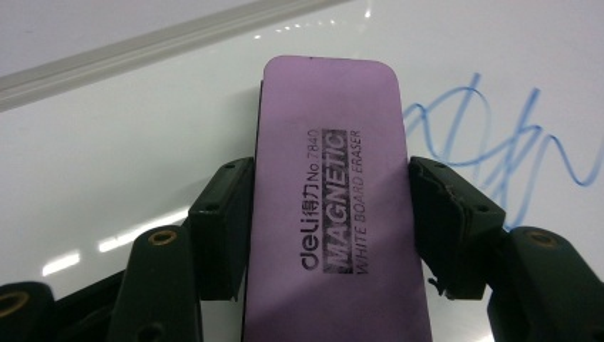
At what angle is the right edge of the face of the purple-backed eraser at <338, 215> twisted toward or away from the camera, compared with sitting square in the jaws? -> Away by 4°.
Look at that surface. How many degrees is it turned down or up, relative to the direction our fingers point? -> Up by 40°.
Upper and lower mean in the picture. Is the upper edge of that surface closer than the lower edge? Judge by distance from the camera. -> No.
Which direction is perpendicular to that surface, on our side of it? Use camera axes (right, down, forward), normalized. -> (0.06, -0.39, -0.92)
